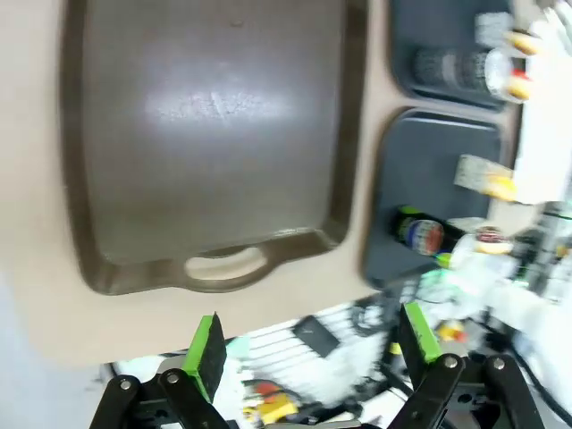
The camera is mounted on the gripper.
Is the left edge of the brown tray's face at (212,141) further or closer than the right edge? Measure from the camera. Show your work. Normal (right, down, forward): [0.44, 0.34, -0.83]
Result: Closer
